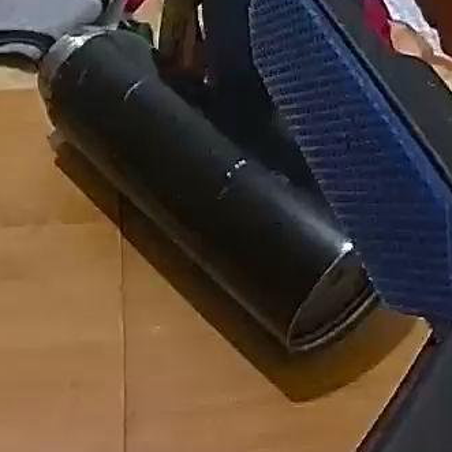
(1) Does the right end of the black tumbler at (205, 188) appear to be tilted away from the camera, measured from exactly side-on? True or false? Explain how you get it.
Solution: Ends: right (355, 326); left (55, 44)
Axis, left to right (right, down, forward): [0.58, 0.58, -0.57]
Result: False
